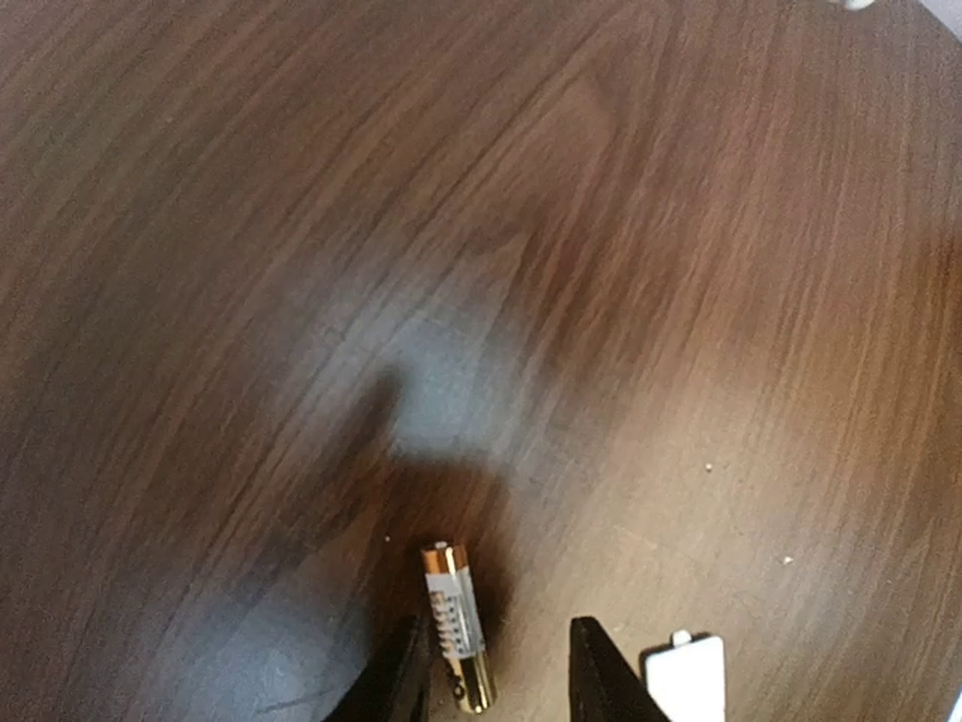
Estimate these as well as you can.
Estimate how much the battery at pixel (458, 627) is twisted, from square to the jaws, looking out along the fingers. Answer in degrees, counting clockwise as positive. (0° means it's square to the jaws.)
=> -11
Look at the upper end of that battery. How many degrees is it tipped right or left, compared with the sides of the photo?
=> left by 12 degrees
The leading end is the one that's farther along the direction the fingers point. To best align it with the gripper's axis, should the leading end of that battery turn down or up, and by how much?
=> turn it down by 63 degrees
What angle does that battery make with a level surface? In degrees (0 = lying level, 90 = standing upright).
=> 5 degrees
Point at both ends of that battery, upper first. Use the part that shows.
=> (440, 541) and (477, 713)
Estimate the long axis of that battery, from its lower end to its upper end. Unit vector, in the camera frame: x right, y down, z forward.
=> [-0.16, -0.98, 0.09]
